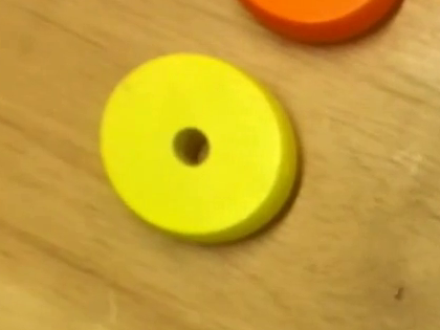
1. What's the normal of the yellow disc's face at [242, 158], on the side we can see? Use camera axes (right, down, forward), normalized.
x=-0.33, y=-0.18, z=-0.93
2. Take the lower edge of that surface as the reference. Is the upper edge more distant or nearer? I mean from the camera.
more distant
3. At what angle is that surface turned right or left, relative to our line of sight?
left by 18°
